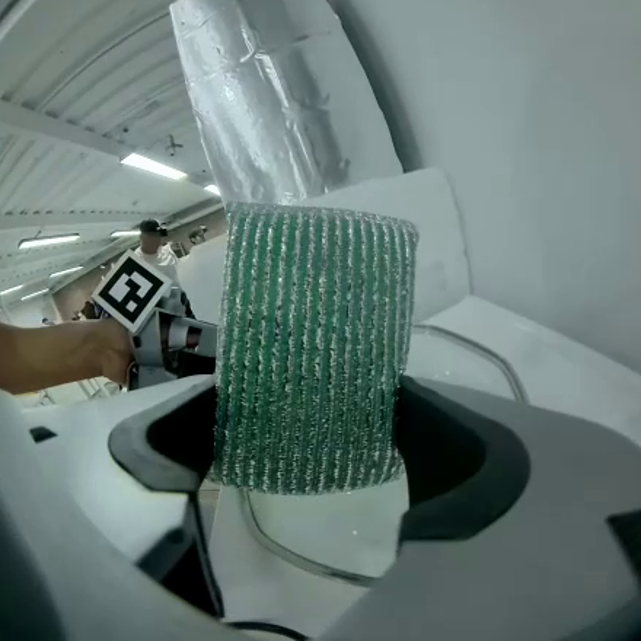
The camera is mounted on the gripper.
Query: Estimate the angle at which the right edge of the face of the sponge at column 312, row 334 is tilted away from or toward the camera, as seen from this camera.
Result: Away by 7 deg.
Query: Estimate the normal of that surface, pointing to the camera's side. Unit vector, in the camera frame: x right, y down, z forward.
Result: (0.16, 0.02, -0.99)
